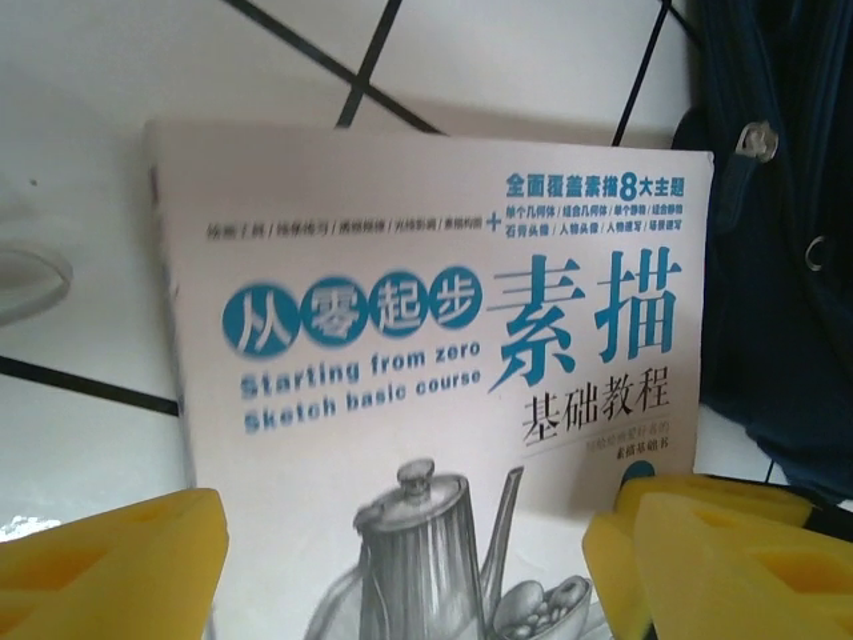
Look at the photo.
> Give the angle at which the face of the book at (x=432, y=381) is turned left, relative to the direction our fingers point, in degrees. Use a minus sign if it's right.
-29
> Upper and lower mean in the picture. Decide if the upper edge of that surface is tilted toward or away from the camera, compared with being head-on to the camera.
Toward the camera
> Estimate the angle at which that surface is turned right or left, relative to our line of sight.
30 deg right
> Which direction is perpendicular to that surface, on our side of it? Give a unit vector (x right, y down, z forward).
x=0.47, y=0.14, z=-0.87
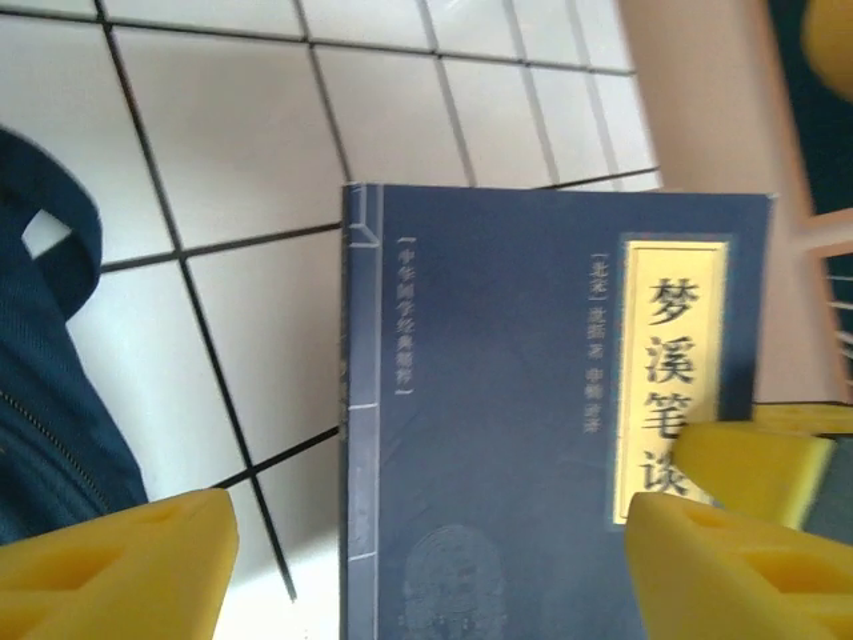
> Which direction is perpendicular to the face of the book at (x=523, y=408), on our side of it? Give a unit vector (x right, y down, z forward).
x=0.10, y=0.14, z=-0.98
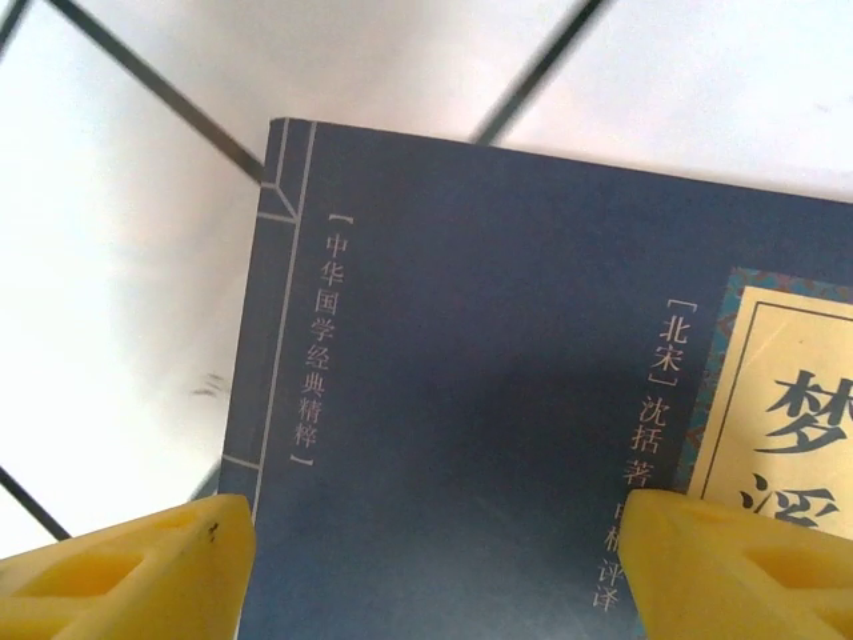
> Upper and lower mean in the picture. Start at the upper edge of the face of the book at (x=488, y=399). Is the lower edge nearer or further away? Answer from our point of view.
Further away
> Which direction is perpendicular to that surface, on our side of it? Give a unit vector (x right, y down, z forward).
x=-0.19, y=0.07, z=-0.98
